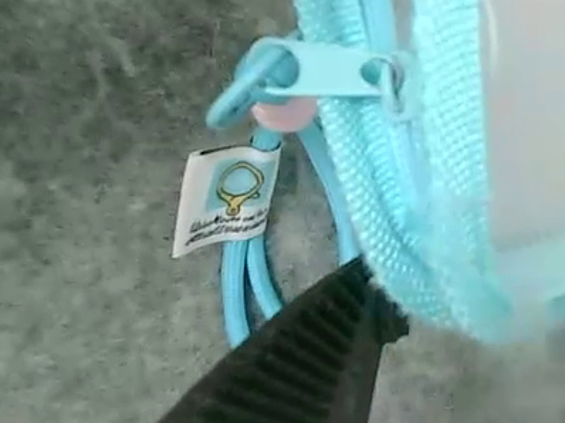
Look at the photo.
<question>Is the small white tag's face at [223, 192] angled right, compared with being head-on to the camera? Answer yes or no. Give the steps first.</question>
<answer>Normal (right, down, forward): (0.24, 0.38, -0.90)
Result: yes</answer>
